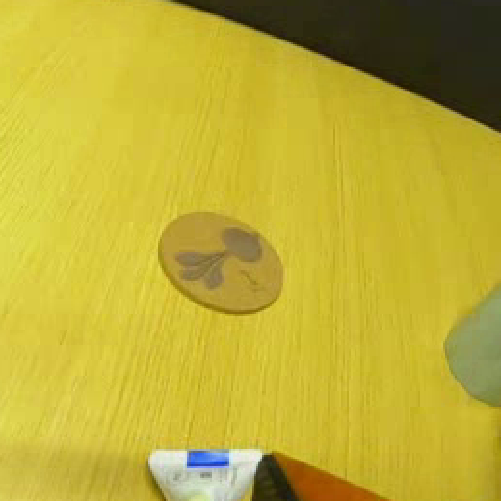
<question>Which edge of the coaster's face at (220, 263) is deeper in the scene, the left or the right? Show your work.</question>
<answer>Normal (right, down, forward): (0.40, -0.65, -0.65)
Result: Right</answer>
